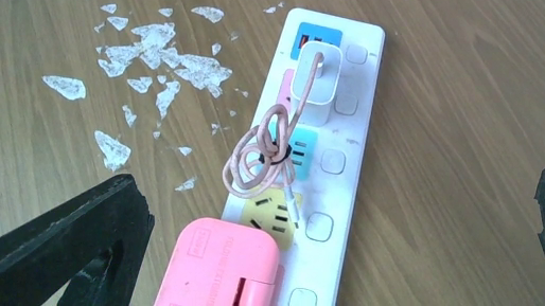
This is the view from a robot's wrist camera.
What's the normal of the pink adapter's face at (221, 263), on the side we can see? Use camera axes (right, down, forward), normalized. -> x=-0.05, y=-0.23, z=-0.97
